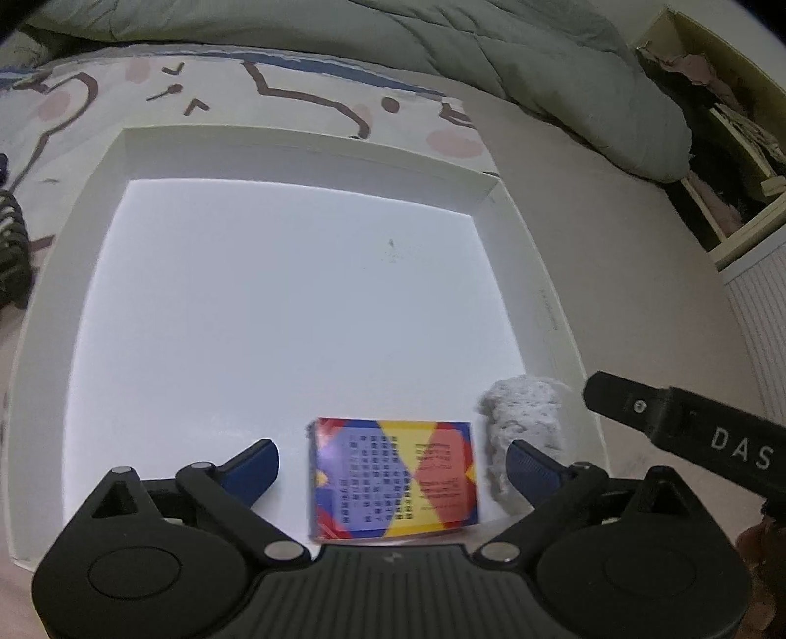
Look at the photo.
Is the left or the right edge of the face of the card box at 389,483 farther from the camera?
Right
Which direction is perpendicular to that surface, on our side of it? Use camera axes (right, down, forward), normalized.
(0.38, -0.48, -0.79)
